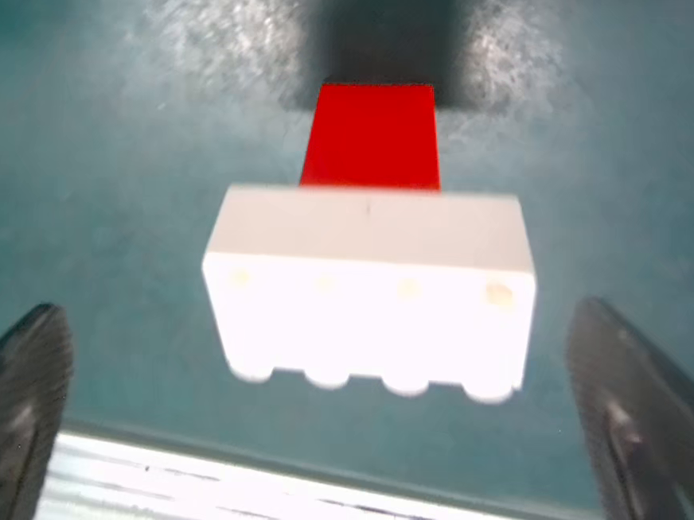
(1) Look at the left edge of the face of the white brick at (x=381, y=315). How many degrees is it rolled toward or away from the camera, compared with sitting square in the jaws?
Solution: 7 degrees away
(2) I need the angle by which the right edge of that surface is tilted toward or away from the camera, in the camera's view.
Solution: 2 degrees toward
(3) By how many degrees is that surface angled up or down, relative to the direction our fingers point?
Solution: 2 degrees up
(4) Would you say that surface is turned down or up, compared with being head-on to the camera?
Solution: Down
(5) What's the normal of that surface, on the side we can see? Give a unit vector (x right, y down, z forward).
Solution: [-0.06, 0.71, -0.70]
